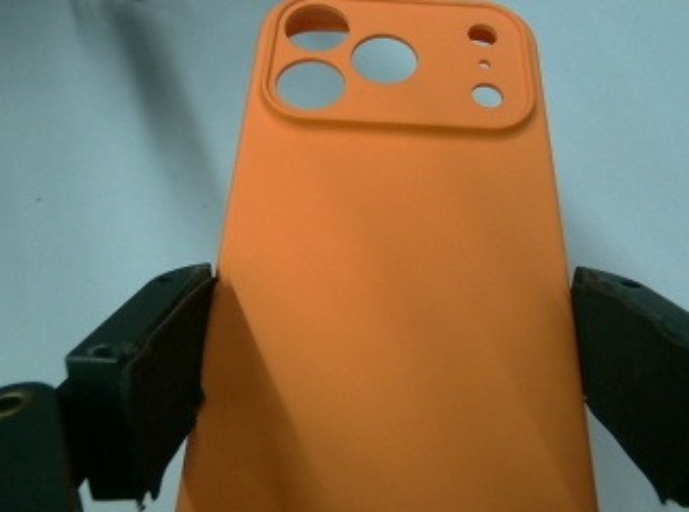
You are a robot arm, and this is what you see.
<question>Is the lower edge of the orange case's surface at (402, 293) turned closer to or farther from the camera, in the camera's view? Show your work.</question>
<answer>Normal (right, down, forward): [0.00, -0.34, -0.94]
Result: Closer.</answer>
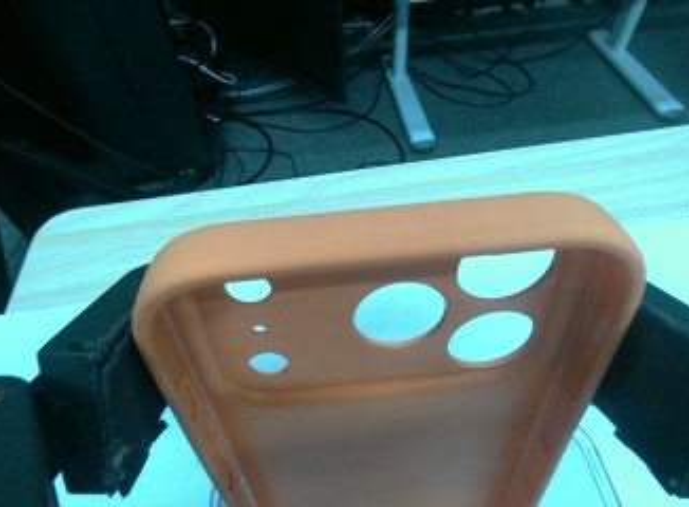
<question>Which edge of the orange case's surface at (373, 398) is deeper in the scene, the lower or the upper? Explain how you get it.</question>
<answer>Normal (right, down, forward): [0.04, 0.56, -0.82]
Result: Lower.</answer>
